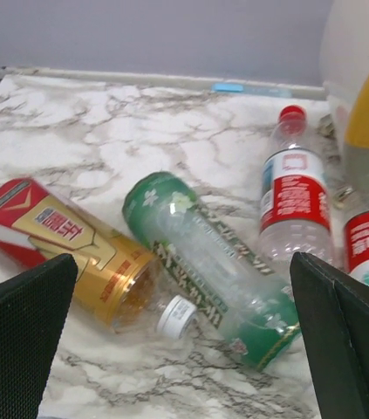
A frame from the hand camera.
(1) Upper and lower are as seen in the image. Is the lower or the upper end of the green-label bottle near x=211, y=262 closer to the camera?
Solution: lower
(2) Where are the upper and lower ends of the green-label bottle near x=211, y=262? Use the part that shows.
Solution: x=139, y=180 and x=286, y=349
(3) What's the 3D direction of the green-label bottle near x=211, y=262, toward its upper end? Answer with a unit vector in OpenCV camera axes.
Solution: (-0.59, -0.65, 0.49)
